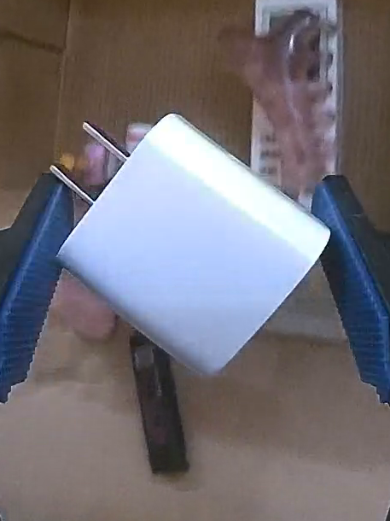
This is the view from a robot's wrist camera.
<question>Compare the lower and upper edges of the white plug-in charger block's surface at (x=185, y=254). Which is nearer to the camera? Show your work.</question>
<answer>Normal (right, down, forward): (-0.20, 0.17, -0.97)
Result: upper</answer>
